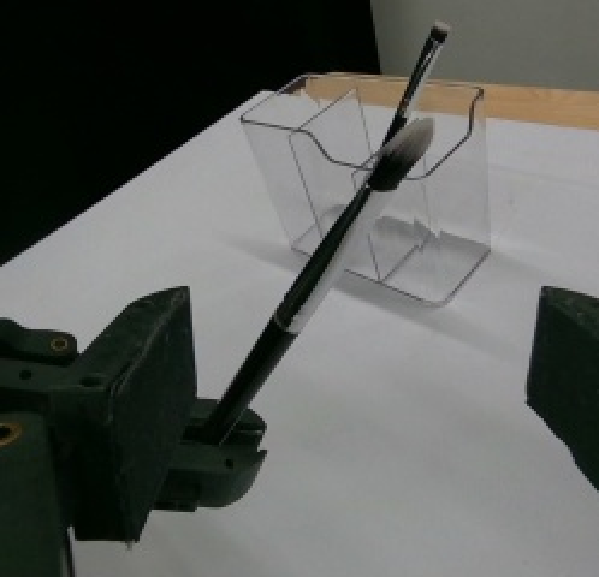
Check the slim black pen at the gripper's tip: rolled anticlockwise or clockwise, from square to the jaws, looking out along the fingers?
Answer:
clockwise
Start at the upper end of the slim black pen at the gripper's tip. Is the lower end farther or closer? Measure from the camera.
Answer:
farther
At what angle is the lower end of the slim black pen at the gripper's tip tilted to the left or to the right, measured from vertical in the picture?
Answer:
left by 34 degrees
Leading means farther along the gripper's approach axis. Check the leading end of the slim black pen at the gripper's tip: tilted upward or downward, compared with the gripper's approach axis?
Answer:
down
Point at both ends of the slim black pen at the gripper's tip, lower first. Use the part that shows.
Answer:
(206, 444) and (426, 116)
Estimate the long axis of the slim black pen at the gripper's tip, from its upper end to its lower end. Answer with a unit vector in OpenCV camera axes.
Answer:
[-0.43, 0.66, 0.62]
